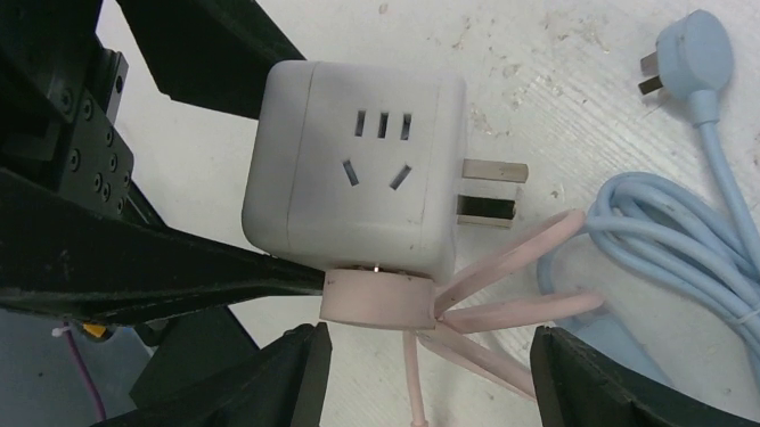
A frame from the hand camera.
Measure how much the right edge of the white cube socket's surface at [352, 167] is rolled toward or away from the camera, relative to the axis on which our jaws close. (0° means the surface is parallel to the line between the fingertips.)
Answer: 6° toward
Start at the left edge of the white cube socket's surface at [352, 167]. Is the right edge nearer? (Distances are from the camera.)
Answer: yes
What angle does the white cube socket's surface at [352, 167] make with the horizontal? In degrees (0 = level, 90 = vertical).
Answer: 21°
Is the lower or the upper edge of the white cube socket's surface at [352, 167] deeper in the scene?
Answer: upper
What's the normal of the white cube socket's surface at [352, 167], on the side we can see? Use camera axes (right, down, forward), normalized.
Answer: (-0.21, -0.25, -0.94)
